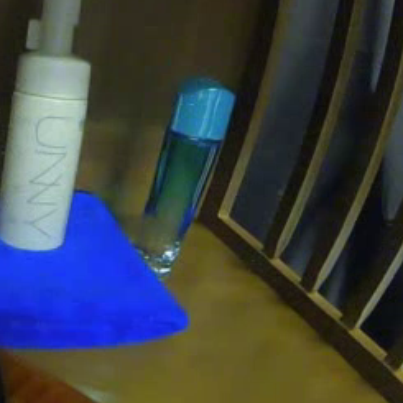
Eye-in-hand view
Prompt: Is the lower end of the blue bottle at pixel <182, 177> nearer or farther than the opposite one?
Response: farther

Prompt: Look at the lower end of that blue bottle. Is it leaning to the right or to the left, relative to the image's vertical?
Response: to the left

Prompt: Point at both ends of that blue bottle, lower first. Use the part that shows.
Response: <147, 273> and <210, 79>

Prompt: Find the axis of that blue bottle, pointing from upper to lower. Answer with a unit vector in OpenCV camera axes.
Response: x=-0.27, y=0.85, z=0.45

